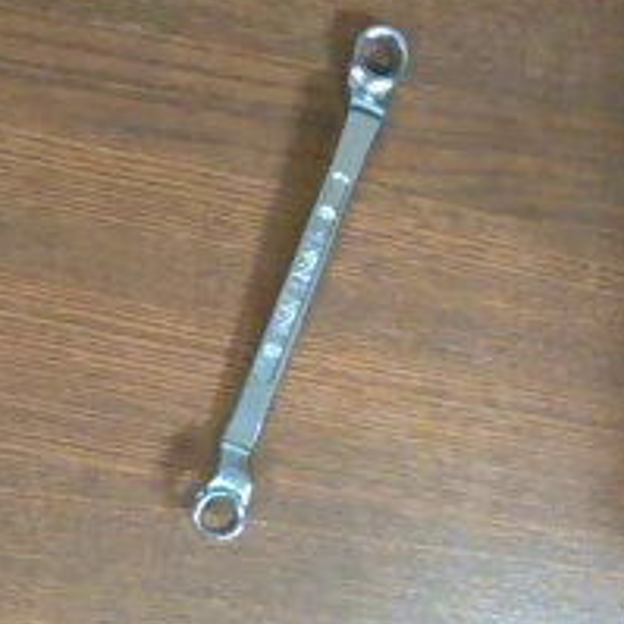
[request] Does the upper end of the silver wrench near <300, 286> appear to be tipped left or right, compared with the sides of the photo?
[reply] Right
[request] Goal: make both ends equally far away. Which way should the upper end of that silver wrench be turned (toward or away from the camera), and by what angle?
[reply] Turn it toward the camera by 7°
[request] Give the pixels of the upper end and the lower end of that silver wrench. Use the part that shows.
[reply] <398, 29> and <205, 536>
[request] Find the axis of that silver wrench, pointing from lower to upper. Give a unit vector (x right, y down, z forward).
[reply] (0.35, -0.93, 0.09)
